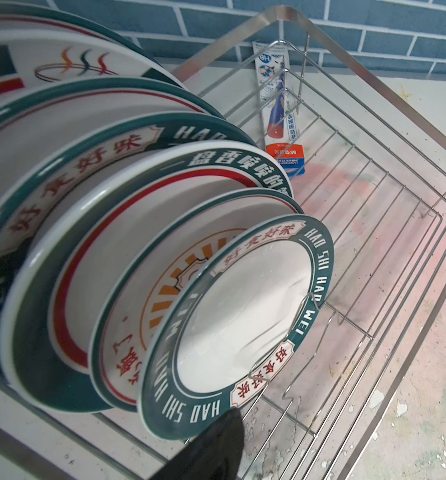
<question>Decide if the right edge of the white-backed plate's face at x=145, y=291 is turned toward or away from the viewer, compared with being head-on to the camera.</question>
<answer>away</answer>
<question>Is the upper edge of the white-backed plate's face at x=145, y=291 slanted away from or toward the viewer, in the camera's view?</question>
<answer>toward</answer>
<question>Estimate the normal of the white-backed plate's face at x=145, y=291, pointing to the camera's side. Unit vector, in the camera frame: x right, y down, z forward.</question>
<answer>x=0.56, y=0.31, z=-0.77</answer>
